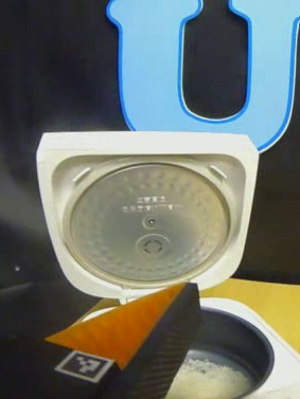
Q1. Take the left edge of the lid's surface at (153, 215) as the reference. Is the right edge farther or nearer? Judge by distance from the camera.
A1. farther

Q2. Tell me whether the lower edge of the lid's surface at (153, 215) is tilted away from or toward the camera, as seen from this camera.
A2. away

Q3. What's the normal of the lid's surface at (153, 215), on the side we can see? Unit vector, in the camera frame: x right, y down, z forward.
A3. [0.17, 0.56, -0.81]

